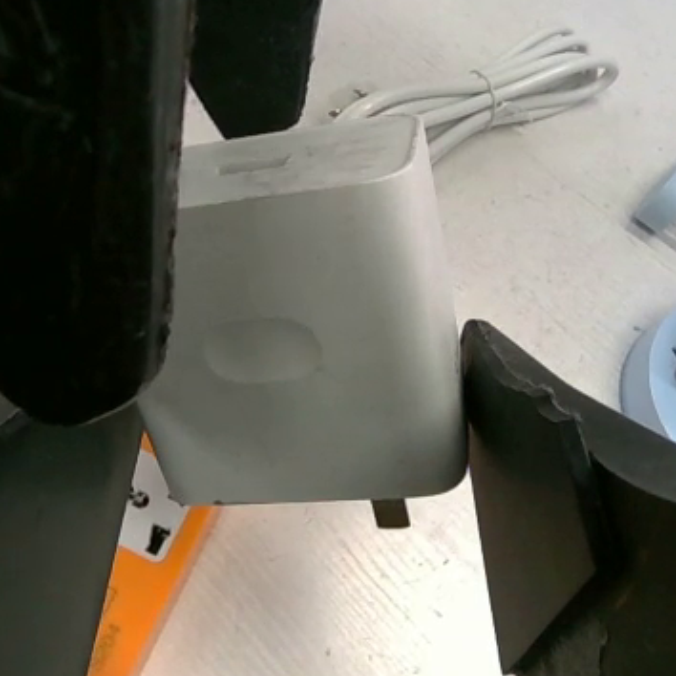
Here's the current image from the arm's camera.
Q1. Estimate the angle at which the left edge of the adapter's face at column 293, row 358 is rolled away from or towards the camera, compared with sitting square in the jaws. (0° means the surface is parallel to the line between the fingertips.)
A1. 8° away from the camera

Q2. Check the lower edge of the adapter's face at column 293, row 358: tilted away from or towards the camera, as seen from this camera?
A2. Away from the camera

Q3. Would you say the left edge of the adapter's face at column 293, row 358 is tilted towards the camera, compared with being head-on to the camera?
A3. No

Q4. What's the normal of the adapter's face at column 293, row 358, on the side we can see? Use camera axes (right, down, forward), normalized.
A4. x=-0.15, y=0.56, z=-0.82

